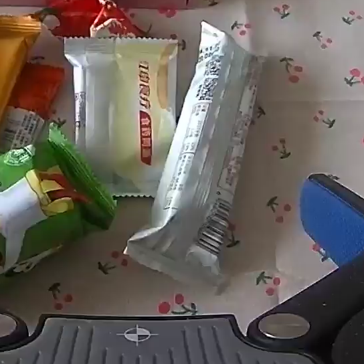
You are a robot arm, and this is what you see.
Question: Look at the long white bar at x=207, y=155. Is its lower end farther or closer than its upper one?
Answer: closer

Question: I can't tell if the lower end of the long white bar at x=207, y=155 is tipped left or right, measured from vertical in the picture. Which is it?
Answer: left

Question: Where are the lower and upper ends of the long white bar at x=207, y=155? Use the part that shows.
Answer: x=178, y=282 and x=232, y=28

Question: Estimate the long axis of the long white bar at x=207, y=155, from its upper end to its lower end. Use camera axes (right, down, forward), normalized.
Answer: [-0.21, 0.93, -0.31]

